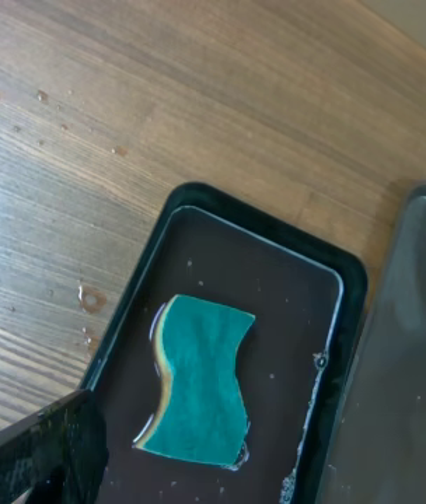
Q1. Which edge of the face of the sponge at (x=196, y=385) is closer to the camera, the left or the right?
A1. Left

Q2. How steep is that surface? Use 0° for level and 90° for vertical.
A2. 1°

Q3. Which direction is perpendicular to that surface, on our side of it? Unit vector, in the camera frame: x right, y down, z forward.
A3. x=0.21, y=-0.29, z=-0.94

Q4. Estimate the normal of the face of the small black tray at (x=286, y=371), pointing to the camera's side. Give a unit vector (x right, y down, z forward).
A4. x=0.22, y=-0.27, z=-0.94

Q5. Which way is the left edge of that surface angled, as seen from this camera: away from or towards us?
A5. Towards

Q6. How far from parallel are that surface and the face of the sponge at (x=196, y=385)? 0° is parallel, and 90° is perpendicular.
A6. 1°

